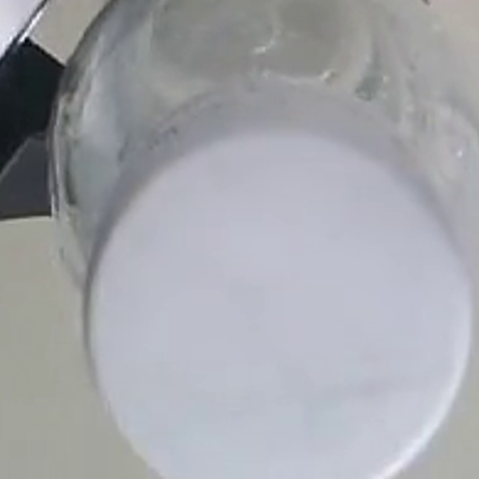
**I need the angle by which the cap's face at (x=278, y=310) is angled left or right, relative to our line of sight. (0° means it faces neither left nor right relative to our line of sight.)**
3° left.

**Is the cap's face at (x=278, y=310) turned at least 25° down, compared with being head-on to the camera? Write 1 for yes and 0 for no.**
0

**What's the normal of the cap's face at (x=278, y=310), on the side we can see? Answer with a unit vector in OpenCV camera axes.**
x=-0.08, y=0.20, z=-0.98

